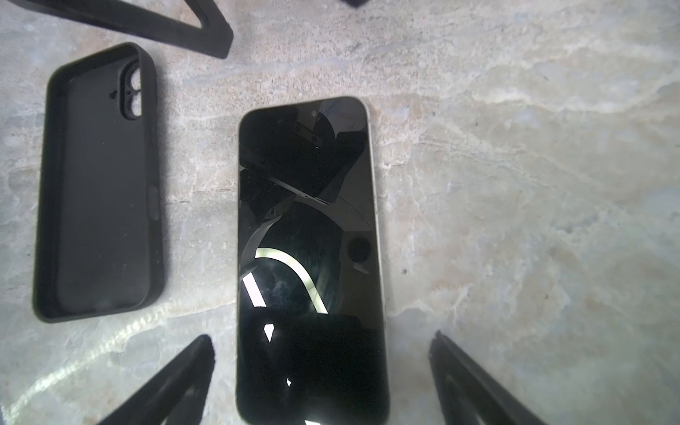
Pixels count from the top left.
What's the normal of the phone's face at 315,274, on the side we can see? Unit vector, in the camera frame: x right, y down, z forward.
(-0.07, -0.14, -0.99)
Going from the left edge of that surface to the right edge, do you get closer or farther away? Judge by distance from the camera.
Closer
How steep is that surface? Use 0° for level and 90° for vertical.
2 degrees
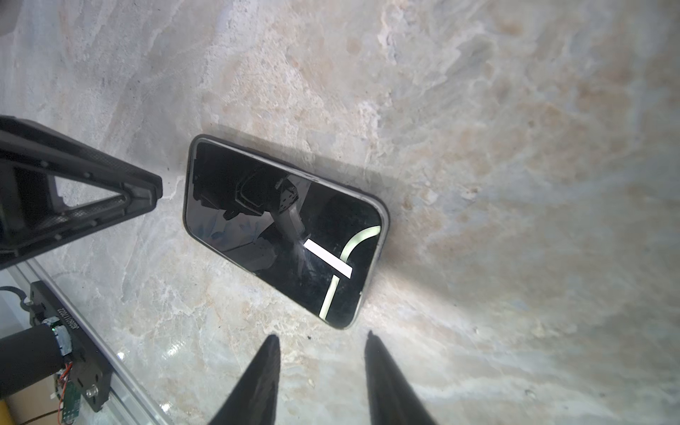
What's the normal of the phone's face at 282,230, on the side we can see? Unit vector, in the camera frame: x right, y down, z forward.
(-0.36, 0.13, -0.92)
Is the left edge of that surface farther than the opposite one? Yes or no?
Yes
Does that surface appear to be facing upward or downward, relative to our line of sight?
Down
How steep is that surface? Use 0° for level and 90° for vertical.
1 degree
